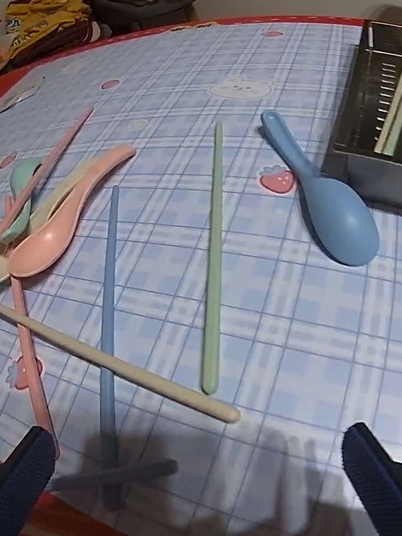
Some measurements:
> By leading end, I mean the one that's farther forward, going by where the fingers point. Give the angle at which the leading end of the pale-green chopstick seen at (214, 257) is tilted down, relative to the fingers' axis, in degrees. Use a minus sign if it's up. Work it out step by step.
Ends: upper (218, 121); lower (209, 394)
Axis, lower to upper (right, down, forward): x=0.05, y=-0.82, z=0.58
Fingers: x=-0.02, y=-0.10, z=0.99
Result: -49
